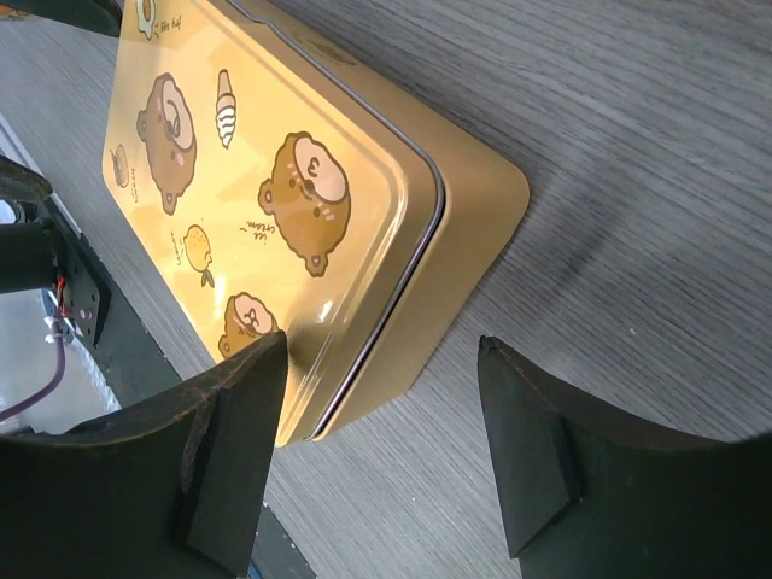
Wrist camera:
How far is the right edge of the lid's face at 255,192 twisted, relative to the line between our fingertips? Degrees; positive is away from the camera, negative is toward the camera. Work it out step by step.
Normal (right, down, forward): [-0.67, 0.12, -0.73]
Line between the fingertips: [1.00, 0.01, 0.00]
Result: -42
